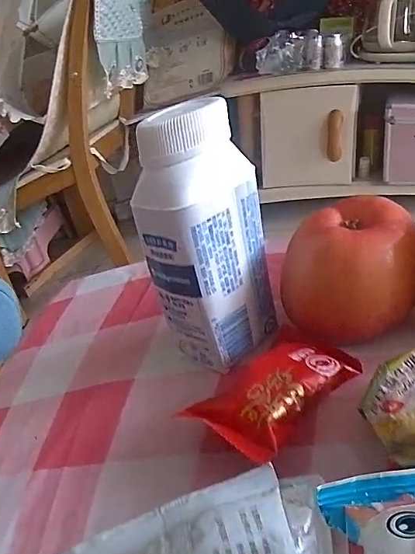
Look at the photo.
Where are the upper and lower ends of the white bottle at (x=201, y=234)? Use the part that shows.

(x=180, y=103) and (x=235, y=365)

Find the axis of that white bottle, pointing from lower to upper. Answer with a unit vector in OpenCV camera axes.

(-0.27, -0.87, -0.42)

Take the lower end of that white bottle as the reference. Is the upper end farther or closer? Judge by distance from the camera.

closer

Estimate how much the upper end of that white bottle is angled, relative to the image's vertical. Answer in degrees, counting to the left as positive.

12

